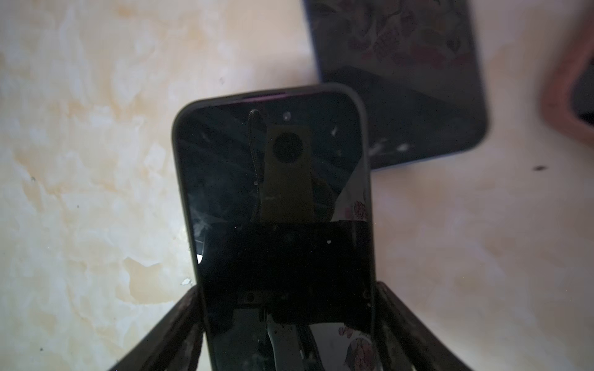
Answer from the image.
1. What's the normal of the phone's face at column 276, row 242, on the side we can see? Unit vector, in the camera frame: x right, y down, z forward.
x=0.02, y=0.11, z=-0.99
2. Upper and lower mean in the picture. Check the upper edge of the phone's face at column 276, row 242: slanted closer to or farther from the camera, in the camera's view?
closer
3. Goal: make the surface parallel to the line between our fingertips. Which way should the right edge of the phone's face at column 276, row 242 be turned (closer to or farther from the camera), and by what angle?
turn it 2 degrees farther from the camera
